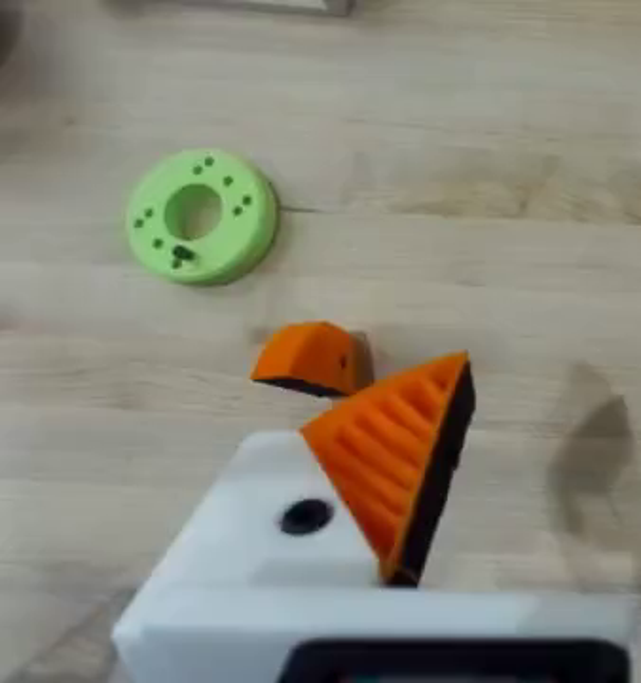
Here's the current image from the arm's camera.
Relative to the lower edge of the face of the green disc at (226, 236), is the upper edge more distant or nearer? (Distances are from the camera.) more distant
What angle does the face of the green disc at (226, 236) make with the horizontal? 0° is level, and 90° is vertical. 0 deg
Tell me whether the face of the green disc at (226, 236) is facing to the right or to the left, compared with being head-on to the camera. left
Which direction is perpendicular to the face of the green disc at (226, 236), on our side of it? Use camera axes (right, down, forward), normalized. (-0.40, -0.18, -0.90)
